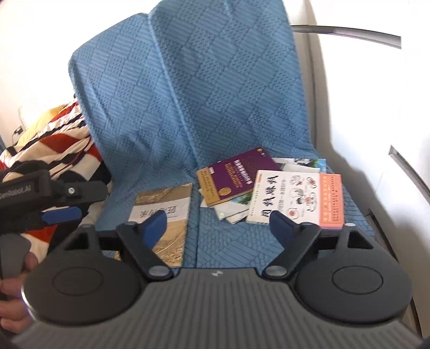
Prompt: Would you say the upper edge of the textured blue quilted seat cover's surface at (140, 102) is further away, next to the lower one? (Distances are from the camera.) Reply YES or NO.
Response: NO

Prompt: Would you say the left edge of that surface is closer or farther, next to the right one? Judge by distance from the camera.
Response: Farther

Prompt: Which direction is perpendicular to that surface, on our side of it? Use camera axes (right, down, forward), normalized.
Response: [-0.11, 0.58, -0.81]

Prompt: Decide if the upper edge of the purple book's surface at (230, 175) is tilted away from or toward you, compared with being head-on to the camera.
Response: Away

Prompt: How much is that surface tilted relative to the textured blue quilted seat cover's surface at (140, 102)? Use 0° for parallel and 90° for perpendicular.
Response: 83°

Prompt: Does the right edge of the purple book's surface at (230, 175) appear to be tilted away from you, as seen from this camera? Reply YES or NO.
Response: NO

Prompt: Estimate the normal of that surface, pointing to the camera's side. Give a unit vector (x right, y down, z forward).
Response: [-0.28, -0.73, -0.63]

